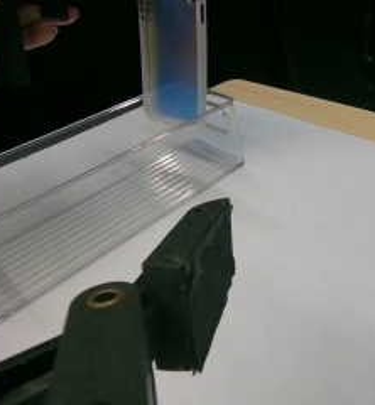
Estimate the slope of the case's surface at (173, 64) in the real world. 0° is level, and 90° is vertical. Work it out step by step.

Normal (right, down, forward): x=-0.68, y=0.36, z=-0.63
Up: x=-0.28, y=-0.77, z=-0.58
Result: 74°

